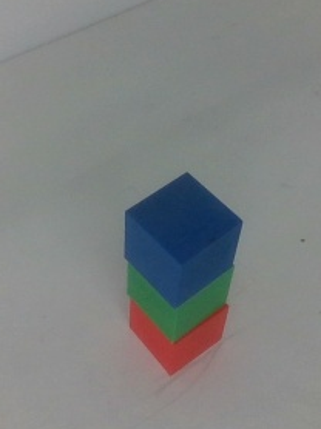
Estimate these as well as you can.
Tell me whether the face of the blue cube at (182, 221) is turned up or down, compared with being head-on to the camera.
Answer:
up
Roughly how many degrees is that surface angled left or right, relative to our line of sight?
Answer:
3° right
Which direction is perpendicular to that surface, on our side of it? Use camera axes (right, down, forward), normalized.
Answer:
[0.02, -0.56, -0.83]
